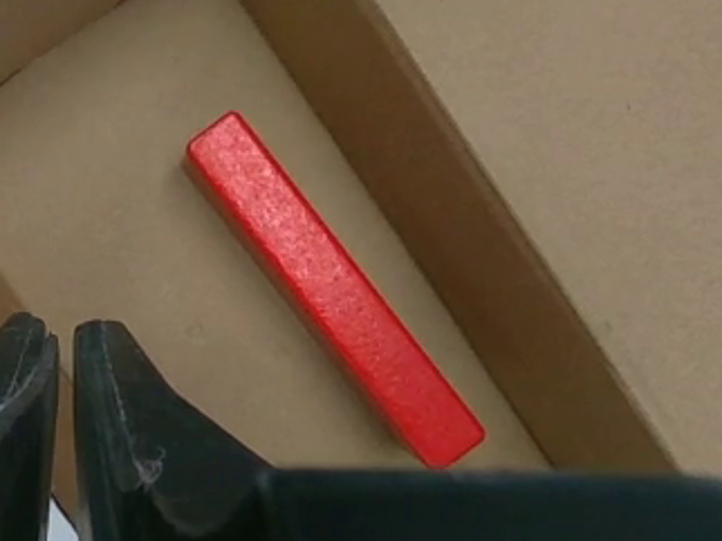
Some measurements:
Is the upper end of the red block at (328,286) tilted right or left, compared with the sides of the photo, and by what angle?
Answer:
Left by 38°.
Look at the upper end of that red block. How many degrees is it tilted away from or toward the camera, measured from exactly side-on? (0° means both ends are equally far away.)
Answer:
Toward by 8°.
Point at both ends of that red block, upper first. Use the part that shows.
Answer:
(204,130) and (462,456)
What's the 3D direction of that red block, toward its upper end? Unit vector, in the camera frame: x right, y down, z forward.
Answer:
[-0.60, -0.79, -0.14]
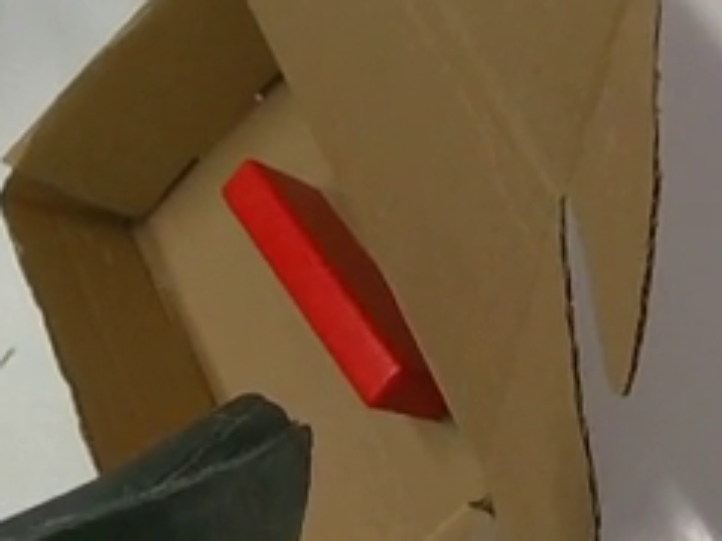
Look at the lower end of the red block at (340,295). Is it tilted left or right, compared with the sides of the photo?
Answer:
Right.
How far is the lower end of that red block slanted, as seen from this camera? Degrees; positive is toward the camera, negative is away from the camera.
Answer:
36
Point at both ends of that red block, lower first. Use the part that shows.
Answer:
(427,429) and (252,158)
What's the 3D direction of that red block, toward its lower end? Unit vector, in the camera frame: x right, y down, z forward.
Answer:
[0.45, 0.68, -0.58]
